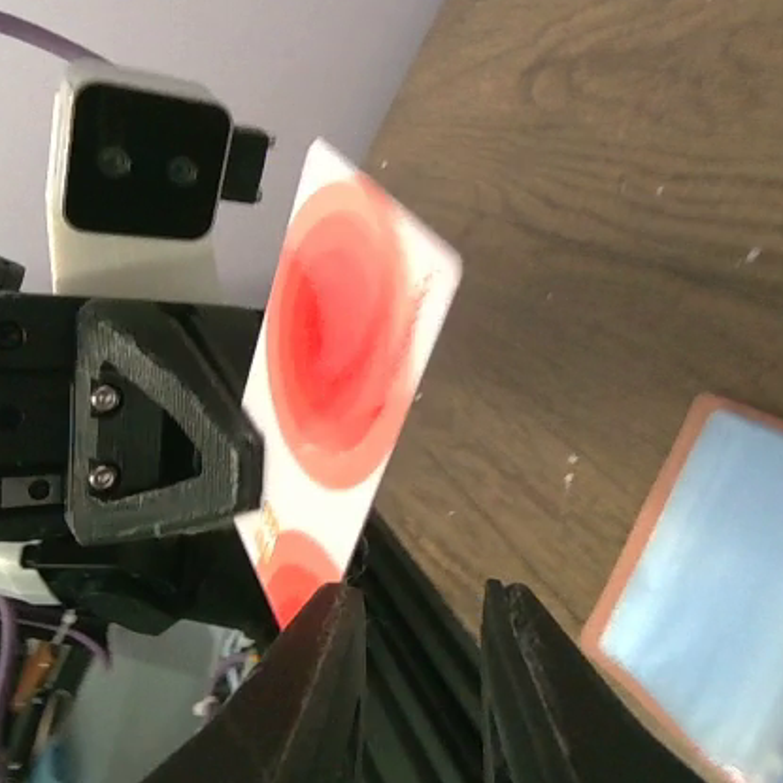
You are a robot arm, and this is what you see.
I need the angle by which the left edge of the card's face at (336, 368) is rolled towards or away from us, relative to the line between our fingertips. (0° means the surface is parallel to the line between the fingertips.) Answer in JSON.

{"direction": "away", "degrees": 54}

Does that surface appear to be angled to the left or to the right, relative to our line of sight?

left

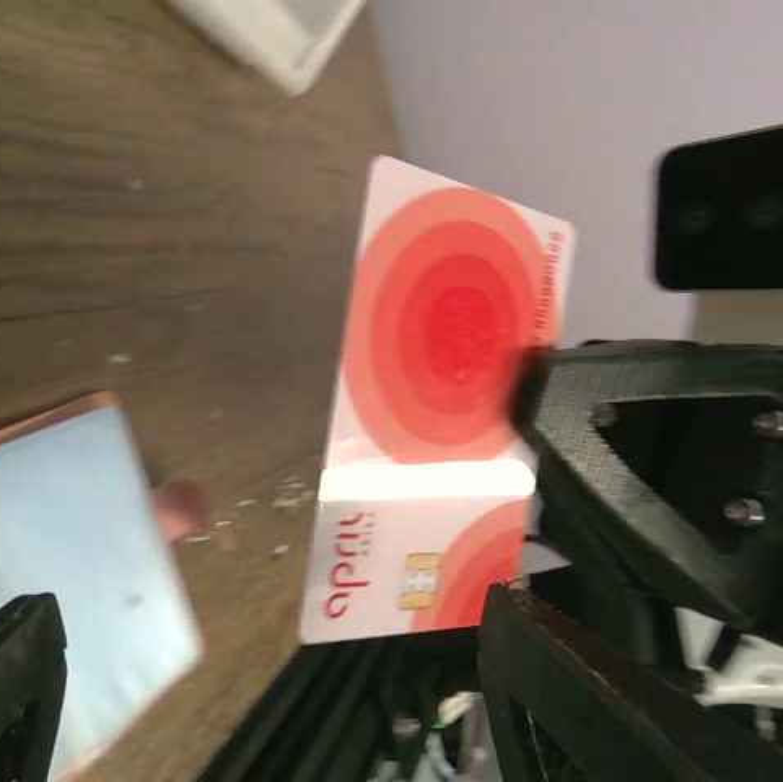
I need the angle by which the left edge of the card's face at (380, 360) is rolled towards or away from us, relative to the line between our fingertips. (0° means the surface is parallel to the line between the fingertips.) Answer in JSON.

{"direction": "towards", "degrees": 25}

